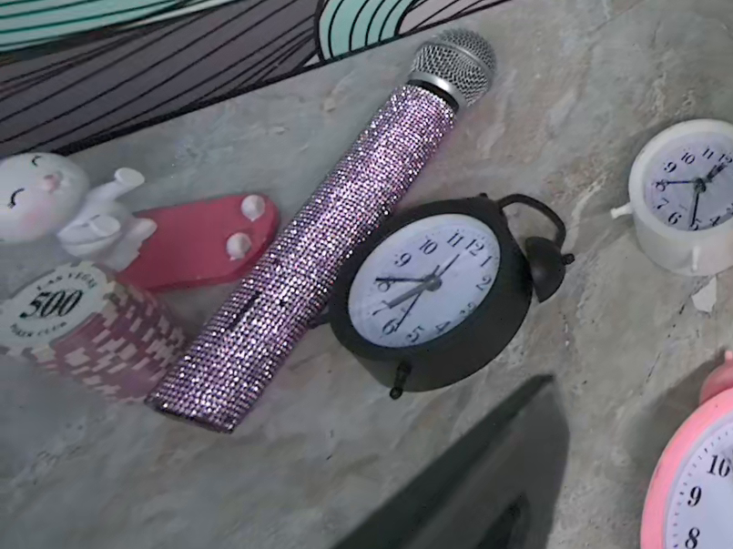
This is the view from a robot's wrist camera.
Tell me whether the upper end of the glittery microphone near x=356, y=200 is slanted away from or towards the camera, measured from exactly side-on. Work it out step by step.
Ends: upper x=483, y=37; lower x=184, y=421
Axis, lower to upper (right, down, forward): x=0.49, y=-0.85, z=0.20
Result: away from the camera
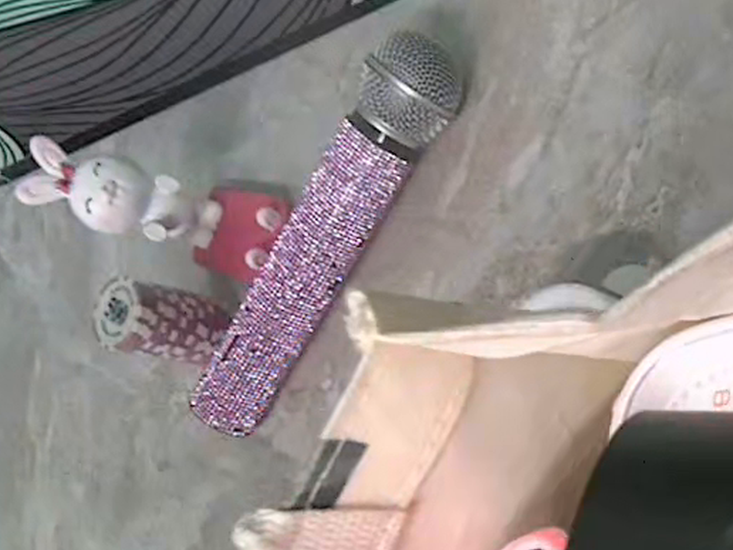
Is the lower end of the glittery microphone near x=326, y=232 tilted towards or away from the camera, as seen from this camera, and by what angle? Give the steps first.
Ends: lower x=212, y=427; upper x=436, y=45
Axis, upper to lower (right, down, forward): x=-0.48, y=0.79, z=0.38
Result: away from the camera by 23°
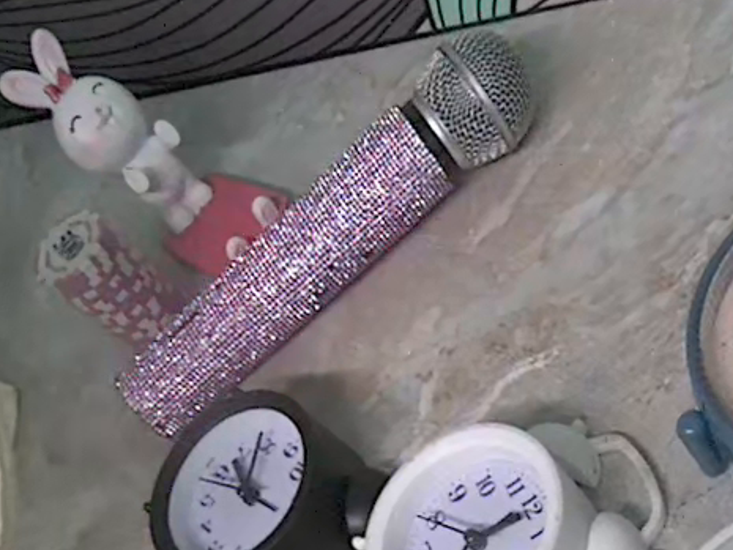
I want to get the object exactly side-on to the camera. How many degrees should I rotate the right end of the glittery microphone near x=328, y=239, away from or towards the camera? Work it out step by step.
Ends: right x=519, y=58; left x=140, y=417
Axis, left to right (right, down, forward): x=0.75, y=-0.65, z=-0.09
Result: turn it away from the camera by 6°
